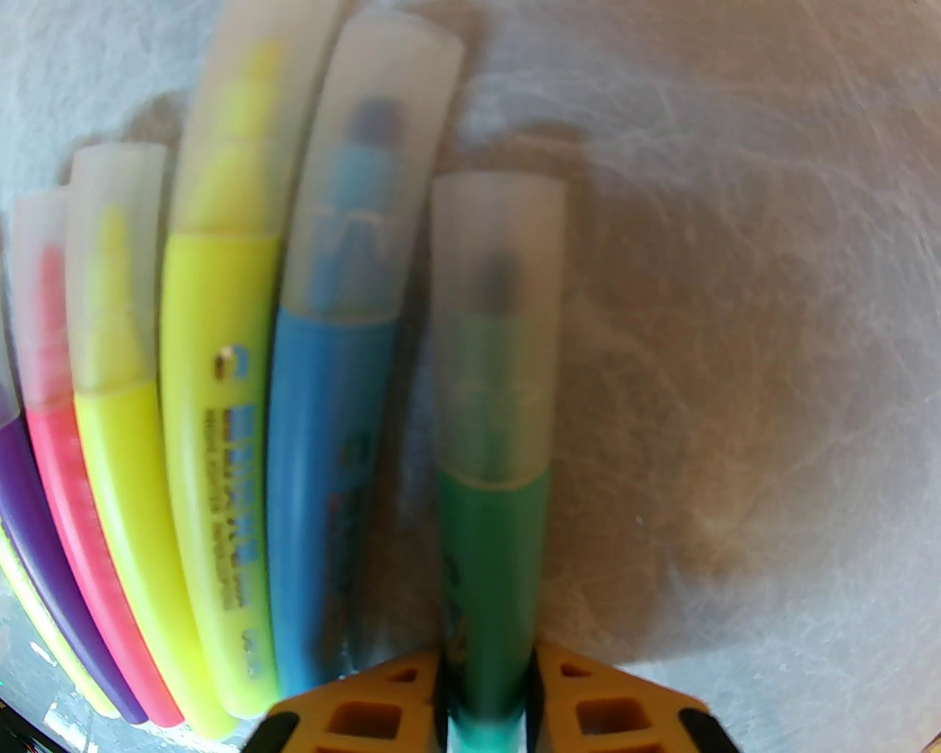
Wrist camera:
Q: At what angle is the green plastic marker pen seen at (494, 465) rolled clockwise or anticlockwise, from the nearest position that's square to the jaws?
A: 1 deg clockwise.
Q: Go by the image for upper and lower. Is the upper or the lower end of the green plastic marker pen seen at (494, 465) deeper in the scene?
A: Lower.
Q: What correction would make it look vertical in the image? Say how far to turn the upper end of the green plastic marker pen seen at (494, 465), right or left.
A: Turn it 2 deg left.
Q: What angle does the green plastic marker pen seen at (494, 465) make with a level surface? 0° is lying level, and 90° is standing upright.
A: 3 deg.
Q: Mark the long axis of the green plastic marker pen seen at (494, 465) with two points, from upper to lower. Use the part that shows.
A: (501, 172) and (481, 752)
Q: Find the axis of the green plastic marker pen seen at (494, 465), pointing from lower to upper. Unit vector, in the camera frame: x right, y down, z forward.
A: [0.01, -0.97, -0.26]
